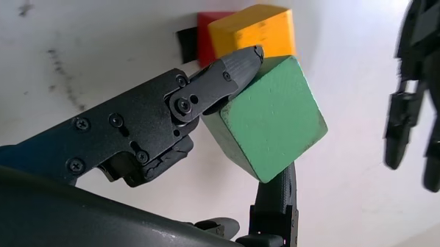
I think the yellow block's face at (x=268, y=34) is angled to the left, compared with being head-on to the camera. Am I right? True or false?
False.

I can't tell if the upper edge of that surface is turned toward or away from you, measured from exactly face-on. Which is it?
Toward.

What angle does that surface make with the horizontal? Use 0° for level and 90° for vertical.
3°.

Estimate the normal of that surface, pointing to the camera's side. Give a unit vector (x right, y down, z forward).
(0.32, 0.40, -0.86)

